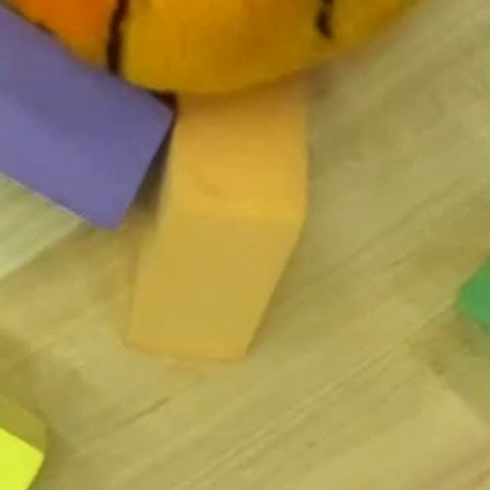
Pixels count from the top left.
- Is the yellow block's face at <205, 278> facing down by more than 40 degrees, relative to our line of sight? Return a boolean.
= True
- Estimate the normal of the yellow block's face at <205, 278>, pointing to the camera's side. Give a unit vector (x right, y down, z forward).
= x=-0.06, y=0.78, z=-0.62
